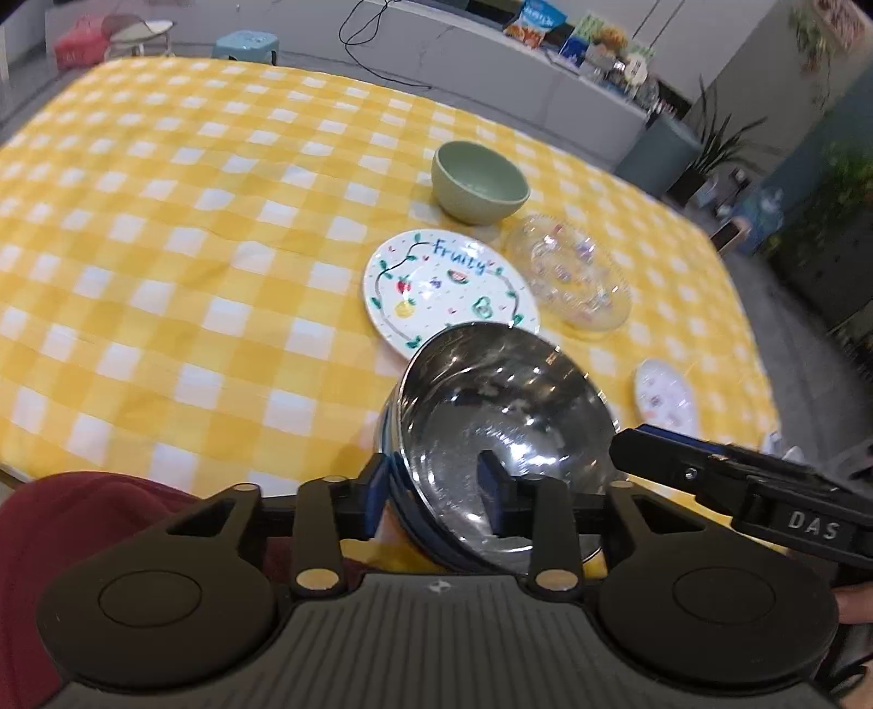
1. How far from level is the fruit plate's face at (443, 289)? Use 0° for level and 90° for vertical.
0 deg
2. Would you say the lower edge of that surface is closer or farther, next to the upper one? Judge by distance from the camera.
closer
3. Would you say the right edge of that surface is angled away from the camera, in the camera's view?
yes
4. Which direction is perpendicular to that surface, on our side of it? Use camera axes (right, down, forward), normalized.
(0.34, -0.47, -0.81)
